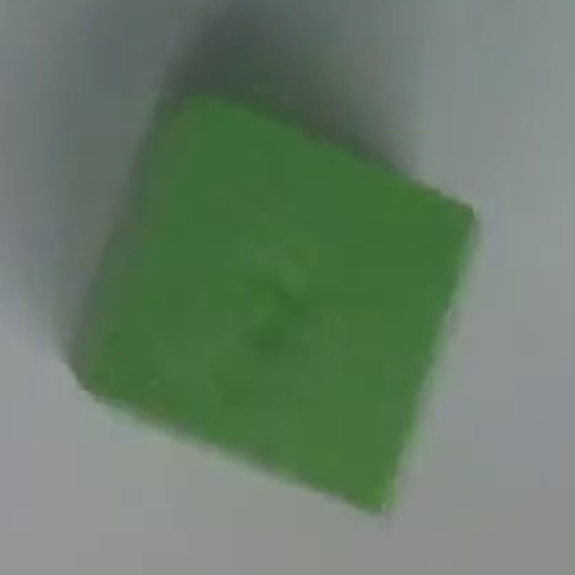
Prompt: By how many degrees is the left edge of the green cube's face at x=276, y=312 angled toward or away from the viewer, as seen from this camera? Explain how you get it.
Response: Normal (right, down, forward): [0.18, 0.06, -0.98]
Result: toward by 10 deg

